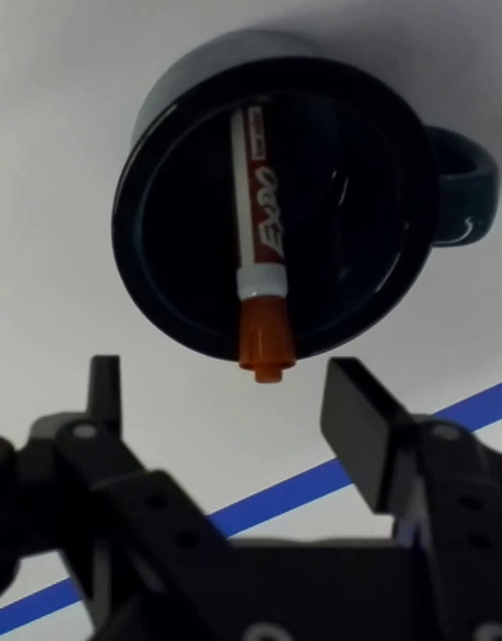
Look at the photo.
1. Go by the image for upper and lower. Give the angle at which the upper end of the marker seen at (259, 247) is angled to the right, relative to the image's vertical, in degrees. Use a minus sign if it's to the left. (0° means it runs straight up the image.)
-4
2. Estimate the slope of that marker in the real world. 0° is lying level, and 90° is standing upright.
45 degrees
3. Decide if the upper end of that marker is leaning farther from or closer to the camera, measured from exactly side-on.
farther from the camera
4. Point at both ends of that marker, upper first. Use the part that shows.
(249, 106) and (268, 382)
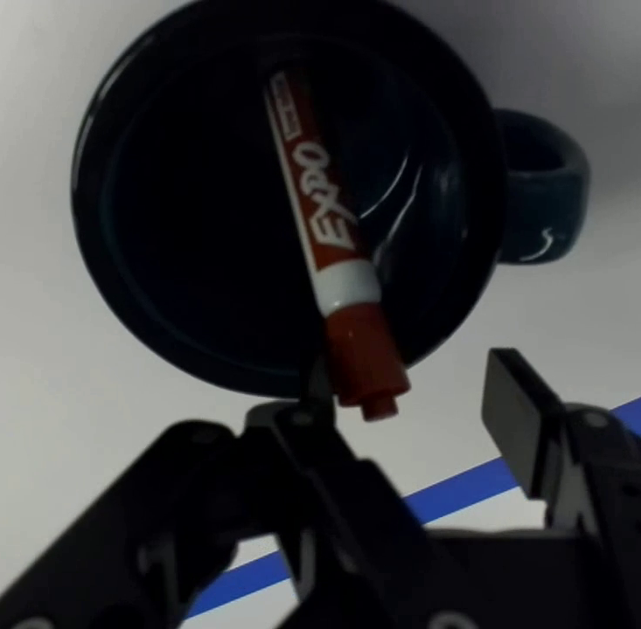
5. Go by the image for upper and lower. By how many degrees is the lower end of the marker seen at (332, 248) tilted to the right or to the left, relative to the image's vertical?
to the right by 17 degrees
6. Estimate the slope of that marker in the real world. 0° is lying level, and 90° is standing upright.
51 degrees
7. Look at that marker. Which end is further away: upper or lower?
the upper end
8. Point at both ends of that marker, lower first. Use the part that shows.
(384, 418) and (279, 71)
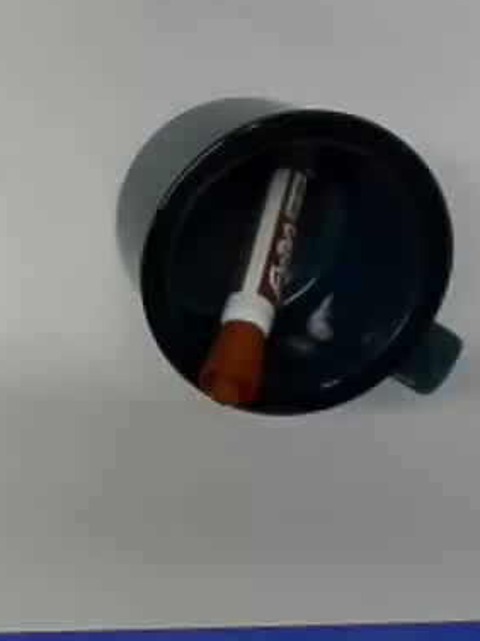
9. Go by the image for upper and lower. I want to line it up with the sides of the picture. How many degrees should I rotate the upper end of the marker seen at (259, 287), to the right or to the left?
turn it to the left by 18 degrees
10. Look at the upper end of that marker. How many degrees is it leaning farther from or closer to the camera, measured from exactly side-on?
farther from the camera by 38 degrees
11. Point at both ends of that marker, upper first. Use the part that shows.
(296, 168) and (222, 403)
